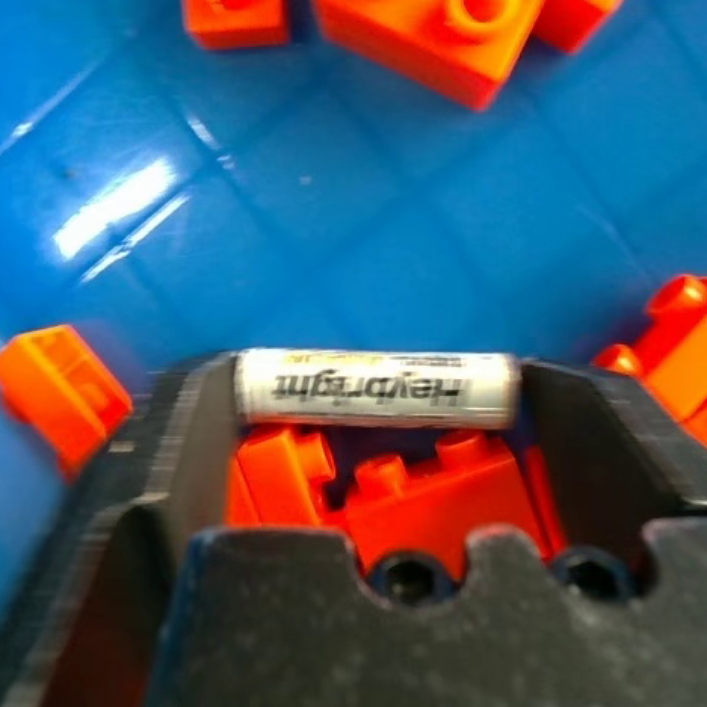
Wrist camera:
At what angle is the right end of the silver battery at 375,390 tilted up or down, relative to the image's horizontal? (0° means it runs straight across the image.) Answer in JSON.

{"direction": "down", "degrees": 2}

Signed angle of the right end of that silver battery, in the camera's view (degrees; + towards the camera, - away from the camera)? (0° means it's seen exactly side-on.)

1

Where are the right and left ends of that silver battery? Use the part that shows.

518,394 and 236,385

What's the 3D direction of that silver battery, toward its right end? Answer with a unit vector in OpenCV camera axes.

(1.00, 0.03, -0.05)

